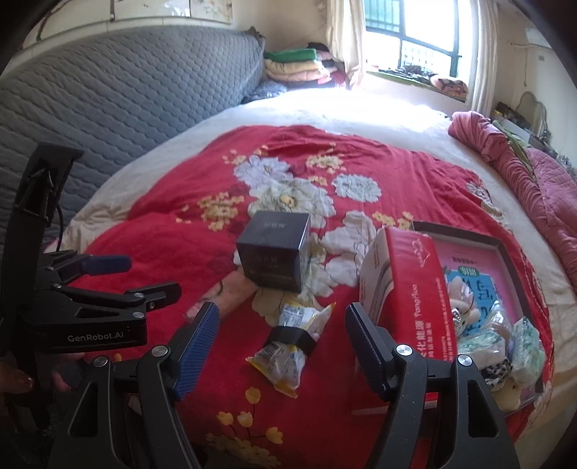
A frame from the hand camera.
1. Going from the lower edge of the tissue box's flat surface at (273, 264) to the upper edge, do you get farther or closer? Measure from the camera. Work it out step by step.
Normal (right, down, forward): (-0.24, 0.56, -0.79)
Result: Closer
